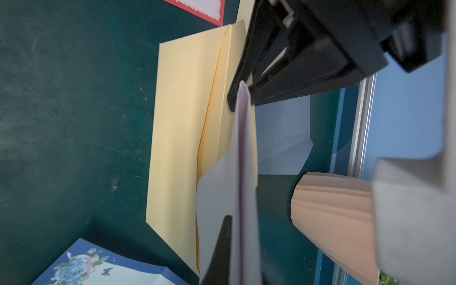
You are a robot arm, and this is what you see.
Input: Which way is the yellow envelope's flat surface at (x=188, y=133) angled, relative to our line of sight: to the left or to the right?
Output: Left.
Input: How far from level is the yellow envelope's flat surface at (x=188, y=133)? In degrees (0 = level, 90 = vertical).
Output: 77 degrees.
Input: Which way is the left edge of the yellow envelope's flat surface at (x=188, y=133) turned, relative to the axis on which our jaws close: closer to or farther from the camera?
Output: Farther.
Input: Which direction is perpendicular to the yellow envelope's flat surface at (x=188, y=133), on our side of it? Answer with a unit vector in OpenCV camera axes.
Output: x=-0.66, y=0.00, z=-0.75
